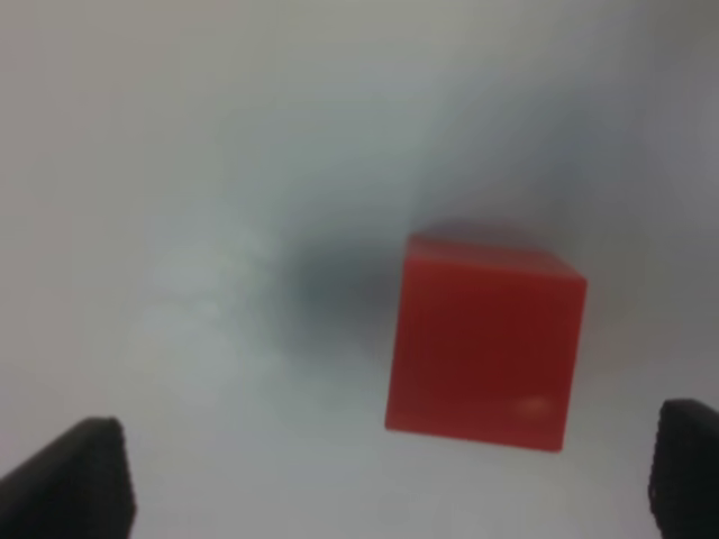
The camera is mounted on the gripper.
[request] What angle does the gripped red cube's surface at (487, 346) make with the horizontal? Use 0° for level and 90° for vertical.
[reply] 3°
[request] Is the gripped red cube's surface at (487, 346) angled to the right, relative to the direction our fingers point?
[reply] Nope
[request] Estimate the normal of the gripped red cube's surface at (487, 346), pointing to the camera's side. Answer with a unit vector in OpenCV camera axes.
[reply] (-0.11, 0.05, -0.99)
